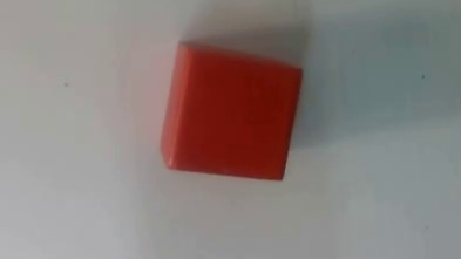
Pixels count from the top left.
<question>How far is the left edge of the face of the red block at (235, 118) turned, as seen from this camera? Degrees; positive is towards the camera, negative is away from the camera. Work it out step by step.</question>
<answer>Normal (right, down, forward): [0.05, 0.31, -0.95]
Result: 3</answer>
